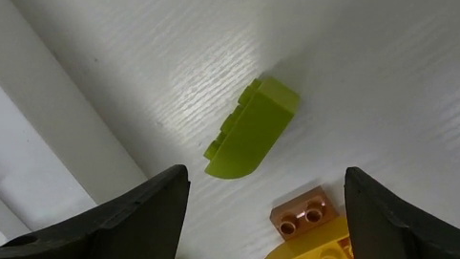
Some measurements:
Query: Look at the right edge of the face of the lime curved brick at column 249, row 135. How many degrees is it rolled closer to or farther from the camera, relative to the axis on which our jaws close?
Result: 2 degrees closer to the camera.
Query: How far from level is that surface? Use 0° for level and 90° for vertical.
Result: 5 degrees.
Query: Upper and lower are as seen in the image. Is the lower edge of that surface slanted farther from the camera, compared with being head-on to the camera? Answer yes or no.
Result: Yes.
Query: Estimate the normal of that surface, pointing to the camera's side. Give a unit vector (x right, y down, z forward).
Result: x=-0.17, y=0.36, z=-0.92
